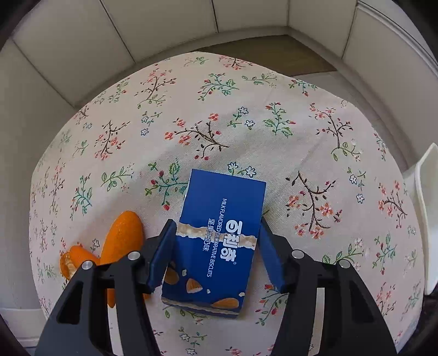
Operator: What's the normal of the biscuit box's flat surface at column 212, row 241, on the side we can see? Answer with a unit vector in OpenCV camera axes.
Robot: [-0.01, -0.36, -0.93]
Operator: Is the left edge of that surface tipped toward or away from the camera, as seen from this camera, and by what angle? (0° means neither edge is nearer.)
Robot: 3 degrees away
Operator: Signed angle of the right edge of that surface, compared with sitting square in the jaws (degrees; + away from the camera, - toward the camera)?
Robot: -2
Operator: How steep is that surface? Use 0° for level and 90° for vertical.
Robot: 5 degrees
